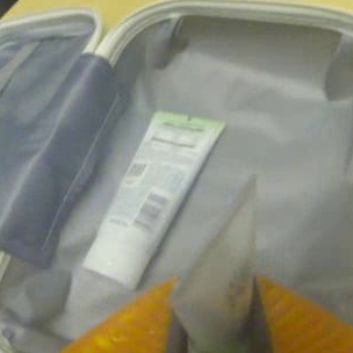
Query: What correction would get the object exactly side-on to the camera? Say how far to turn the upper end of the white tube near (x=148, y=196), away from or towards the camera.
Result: Turn it towards the camera by 21°.
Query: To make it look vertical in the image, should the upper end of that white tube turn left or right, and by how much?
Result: Turn it left by 26°.
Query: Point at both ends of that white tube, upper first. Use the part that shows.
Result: (x=190, y=109) and (x=108, y=282)
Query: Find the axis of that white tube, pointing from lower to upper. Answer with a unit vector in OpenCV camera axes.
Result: x=0.34, y=-0.85, z=0.41
